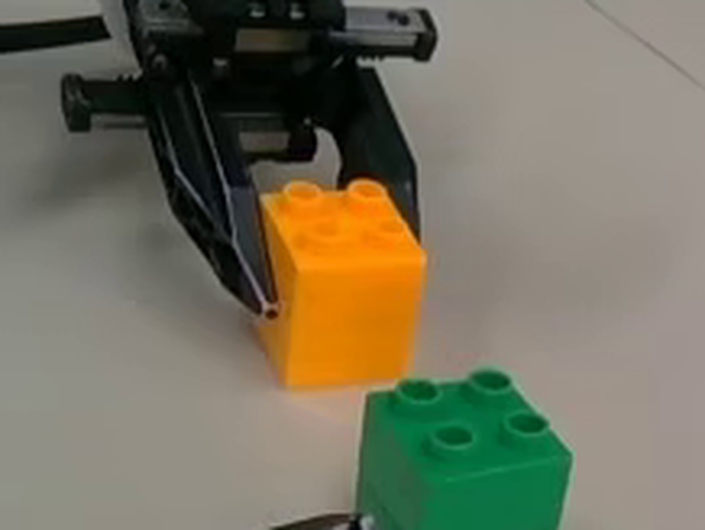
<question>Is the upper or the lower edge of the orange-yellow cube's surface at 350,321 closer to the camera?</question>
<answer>Upper</answer>
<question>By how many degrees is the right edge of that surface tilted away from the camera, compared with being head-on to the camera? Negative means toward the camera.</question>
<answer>21</answer>
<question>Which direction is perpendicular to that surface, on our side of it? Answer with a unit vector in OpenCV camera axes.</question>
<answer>x=0.30, y=0.49, z=-0.82</answer>
